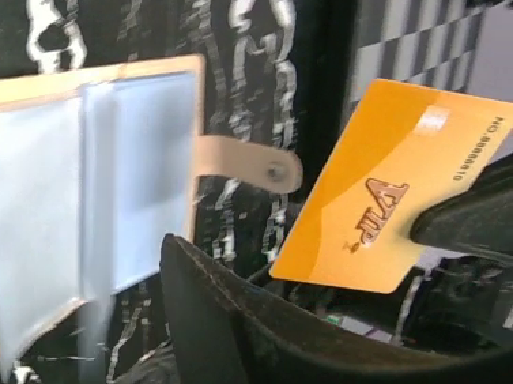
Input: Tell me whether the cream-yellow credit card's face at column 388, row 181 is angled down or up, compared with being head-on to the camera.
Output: down
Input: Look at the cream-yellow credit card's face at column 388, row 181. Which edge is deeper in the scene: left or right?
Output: right
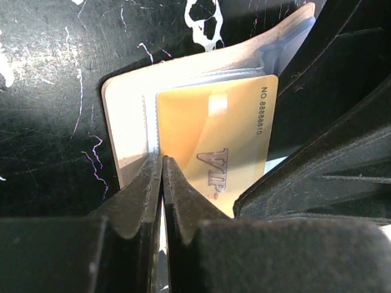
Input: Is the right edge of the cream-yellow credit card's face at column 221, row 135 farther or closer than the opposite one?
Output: farther
